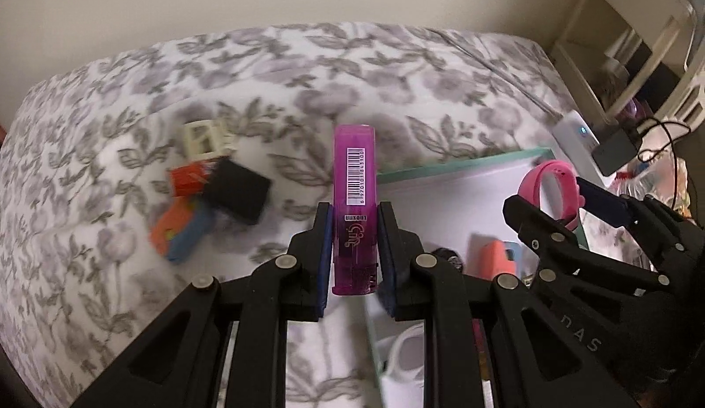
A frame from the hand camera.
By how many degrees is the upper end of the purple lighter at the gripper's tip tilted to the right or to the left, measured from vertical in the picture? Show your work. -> Ends: upper x=354, y=124; lower x=354, y=295
Result: 0°
